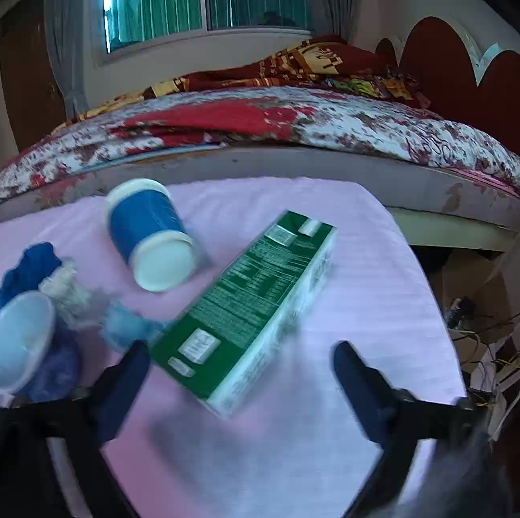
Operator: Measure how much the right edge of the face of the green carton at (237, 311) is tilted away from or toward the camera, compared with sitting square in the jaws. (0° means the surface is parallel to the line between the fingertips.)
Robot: Toward by 3 degrees.
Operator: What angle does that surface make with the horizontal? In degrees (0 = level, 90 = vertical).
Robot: 1 degree.
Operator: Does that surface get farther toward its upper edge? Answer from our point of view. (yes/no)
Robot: Yes.
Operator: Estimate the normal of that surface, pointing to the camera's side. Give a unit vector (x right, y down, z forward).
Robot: x=0.00, y=-0.71, z=-0.71
